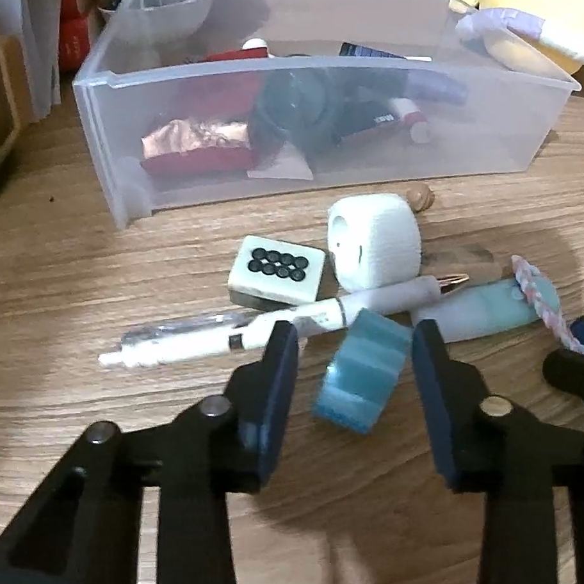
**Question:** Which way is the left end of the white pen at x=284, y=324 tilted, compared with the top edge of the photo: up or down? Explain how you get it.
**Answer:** Ends: left x=98, y=360; right x=468, y=276
Result: down

